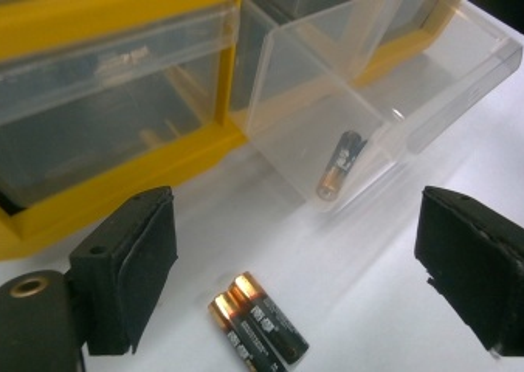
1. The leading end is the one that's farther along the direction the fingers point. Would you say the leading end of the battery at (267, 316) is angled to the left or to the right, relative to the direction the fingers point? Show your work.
Ends: upper (236, 278); lower (300, 357)
Axis, lower to upper (right, down, forward): (-0.65, -0.70, 0.30)
Fingers: (0.00, -0.30, 0.95)
Result: Left.
